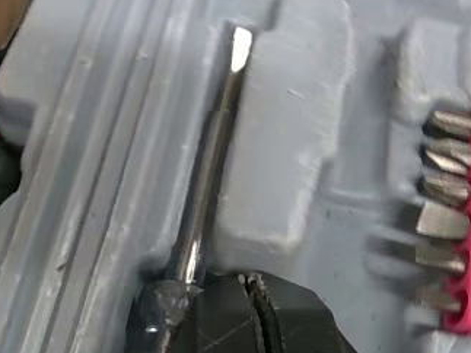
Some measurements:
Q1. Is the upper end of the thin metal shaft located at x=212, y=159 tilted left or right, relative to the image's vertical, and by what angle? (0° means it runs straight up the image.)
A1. Right by 14°

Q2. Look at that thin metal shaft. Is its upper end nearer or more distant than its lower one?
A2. More distant

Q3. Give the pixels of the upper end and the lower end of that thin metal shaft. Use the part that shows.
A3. x=246, y=28 and x=180, y=282

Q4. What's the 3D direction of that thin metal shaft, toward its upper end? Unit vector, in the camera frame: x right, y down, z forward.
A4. (0.20, -0.84, 0.50)

